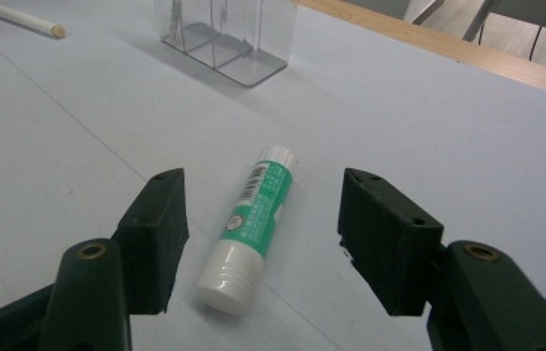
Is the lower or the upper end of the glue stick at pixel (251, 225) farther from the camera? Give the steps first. Ends: lower (217, 309); upper (283, 147)
Axis, upper to lower (right, down, forward): x=-0.29, y=0.72, z=-0.63
Result: Upper.
